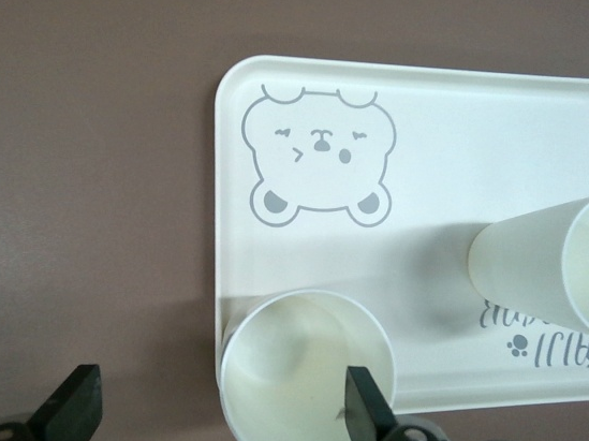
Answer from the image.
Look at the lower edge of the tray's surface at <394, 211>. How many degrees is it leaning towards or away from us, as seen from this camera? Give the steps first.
Normal (right, down, forward): x=0.26, y=-0.08, z=-0.96
Result: towards by 6°
